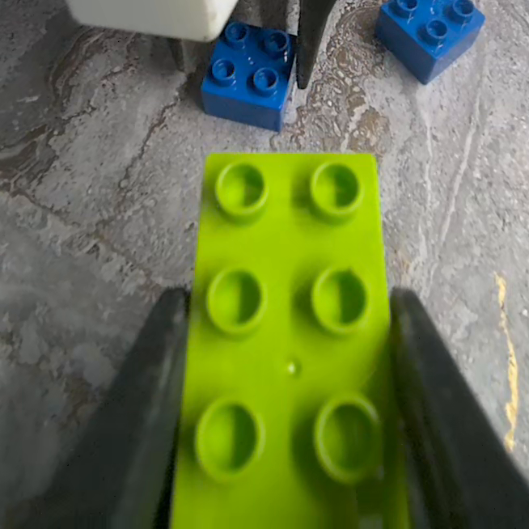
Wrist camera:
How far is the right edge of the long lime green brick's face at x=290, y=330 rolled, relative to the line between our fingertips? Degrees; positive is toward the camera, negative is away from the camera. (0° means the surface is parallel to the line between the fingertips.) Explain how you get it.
Normal (right, down, forward): (-0.06, -0.26, -0.96)
Line between the fingertips: (1.00, 0.01, -0.06)
Result: 0

